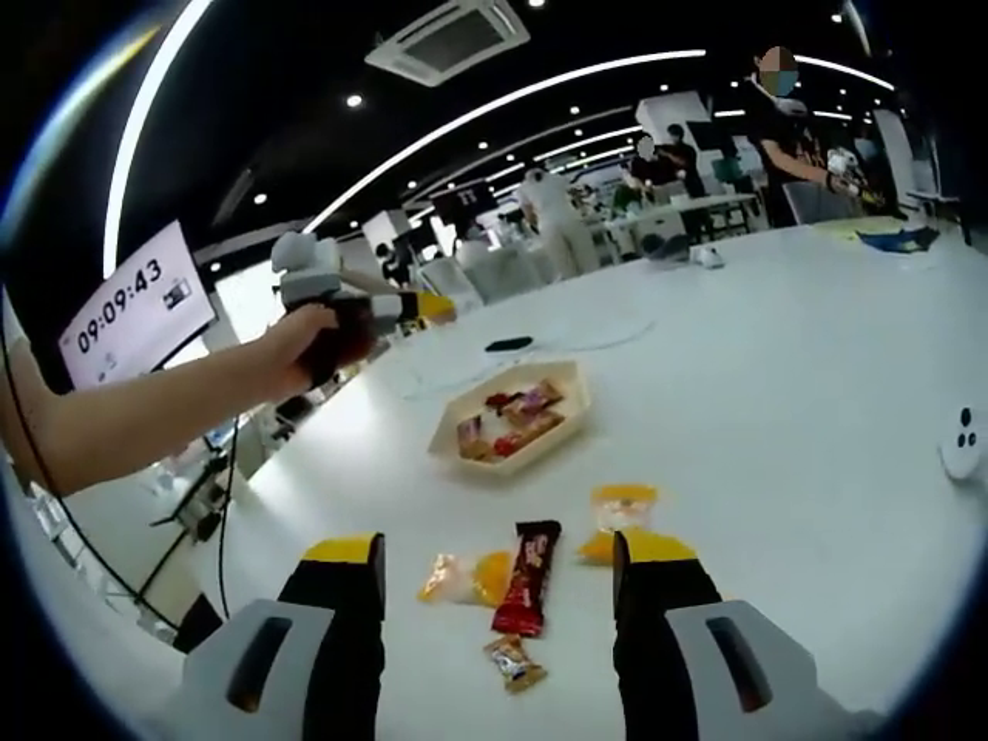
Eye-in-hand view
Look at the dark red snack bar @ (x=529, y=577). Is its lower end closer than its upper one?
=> Yes
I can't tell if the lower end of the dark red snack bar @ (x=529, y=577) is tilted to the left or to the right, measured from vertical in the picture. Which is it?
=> Left
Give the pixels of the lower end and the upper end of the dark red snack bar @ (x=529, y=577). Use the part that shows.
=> (x=515, y=635) and (x=542, y=519)
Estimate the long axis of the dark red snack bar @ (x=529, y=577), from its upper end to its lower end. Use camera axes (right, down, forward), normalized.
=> (-0.25, 0.52, -0.82)
